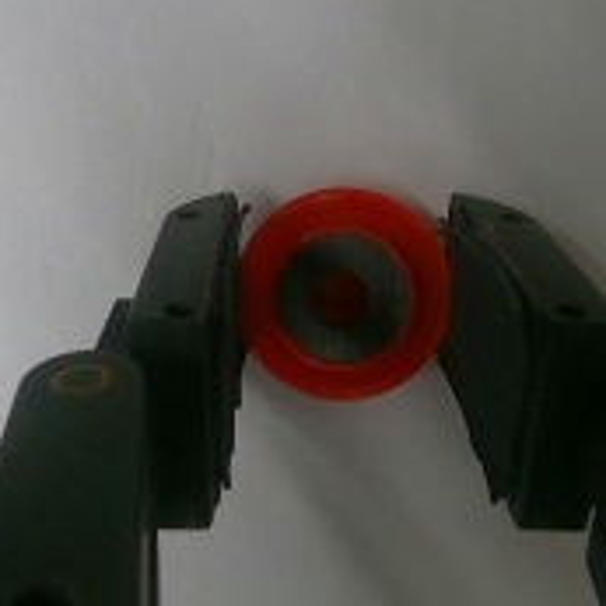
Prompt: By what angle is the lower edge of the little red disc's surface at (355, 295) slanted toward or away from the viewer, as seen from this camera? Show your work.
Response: Normal (right, down, forward): (-0.02, 0.10, -0.99)
Result: away by 5°

